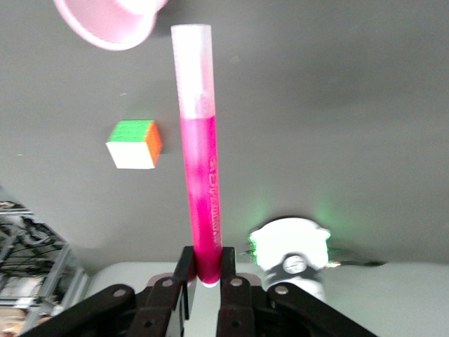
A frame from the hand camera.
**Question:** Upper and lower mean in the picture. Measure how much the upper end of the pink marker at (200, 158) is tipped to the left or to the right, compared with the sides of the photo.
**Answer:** 4 degrees left.

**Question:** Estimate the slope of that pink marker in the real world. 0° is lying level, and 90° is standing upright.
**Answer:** 26 degrees.

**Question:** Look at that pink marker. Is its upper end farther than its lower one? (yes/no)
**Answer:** No.

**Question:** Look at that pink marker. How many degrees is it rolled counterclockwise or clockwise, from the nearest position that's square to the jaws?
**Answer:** 1 degree CCW.

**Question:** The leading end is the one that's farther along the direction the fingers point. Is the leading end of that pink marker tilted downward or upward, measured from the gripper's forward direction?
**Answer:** Down.

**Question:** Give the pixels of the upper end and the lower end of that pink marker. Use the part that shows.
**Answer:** (191, 25) and (209, 286)

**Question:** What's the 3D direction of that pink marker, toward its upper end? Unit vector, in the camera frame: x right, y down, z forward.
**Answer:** (-0.03, -0.94, -0.34)

